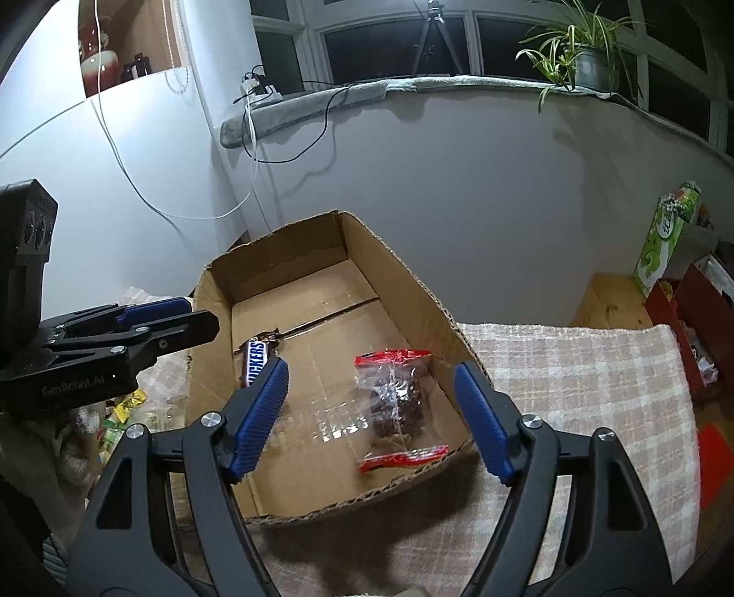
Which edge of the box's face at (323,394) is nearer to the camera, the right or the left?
right

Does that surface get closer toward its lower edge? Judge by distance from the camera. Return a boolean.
true

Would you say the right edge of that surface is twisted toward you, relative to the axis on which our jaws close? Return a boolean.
true

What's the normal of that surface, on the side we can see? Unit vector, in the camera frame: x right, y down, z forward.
(-0.18, -0.72, -0.68)

